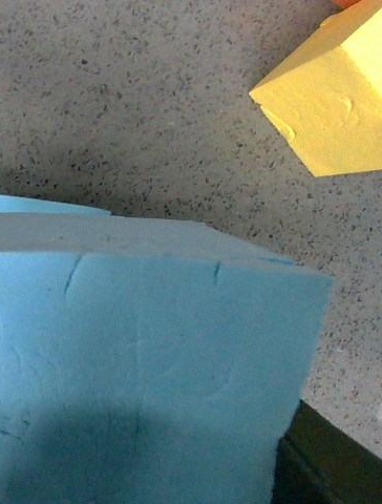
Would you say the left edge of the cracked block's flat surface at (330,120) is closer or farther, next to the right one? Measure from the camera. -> farther
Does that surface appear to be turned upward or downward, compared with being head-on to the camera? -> down
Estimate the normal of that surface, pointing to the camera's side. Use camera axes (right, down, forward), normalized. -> x=-0.73, y=0.66, z=-0.18
